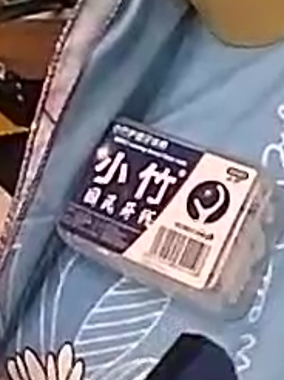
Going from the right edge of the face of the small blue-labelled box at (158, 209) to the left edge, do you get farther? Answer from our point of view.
Yes.
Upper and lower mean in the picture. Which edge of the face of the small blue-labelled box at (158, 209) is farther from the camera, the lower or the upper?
Upper.
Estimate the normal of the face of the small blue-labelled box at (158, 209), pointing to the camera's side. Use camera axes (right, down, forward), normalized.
(-0.45, -0.41, -0.79)
